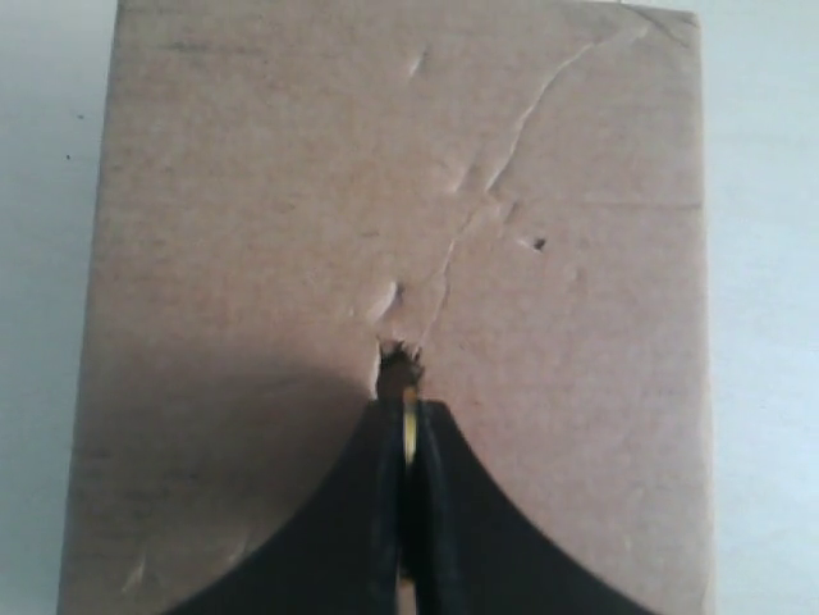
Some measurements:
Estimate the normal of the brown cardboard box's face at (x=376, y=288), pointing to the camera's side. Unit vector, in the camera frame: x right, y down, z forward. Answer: [0.06, -0.07, -1.00]
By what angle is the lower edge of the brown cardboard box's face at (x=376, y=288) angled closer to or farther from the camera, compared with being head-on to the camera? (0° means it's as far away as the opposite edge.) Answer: 6° closer
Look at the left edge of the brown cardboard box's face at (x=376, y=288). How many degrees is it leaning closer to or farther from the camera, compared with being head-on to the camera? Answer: 0°
